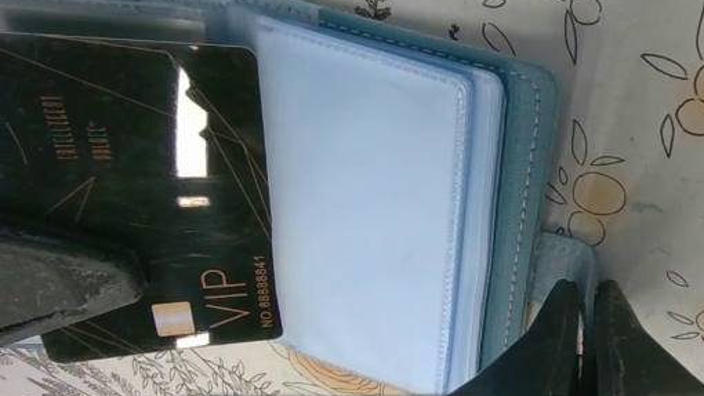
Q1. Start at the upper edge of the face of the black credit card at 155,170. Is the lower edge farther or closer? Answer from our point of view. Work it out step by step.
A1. Normal (right, down, forward): x=-0.06, y=0.44, z=-0.89
Result: farther

